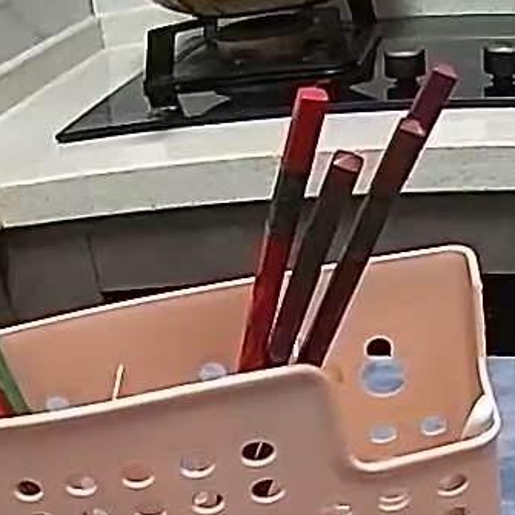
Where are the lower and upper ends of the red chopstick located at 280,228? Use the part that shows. 250,372 and 314,85
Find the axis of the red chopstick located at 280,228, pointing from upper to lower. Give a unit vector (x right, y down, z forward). [-0.16, 0.83, 0.54]
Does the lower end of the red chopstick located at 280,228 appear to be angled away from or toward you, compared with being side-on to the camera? Away from me
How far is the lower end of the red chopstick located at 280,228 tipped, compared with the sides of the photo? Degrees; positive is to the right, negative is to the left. -13
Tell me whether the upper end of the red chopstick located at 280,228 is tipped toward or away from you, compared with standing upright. Toward me
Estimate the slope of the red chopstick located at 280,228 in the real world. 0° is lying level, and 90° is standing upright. 68°
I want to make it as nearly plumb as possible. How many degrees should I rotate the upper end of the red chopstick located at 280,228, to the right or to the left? Turn it to the left by 19°
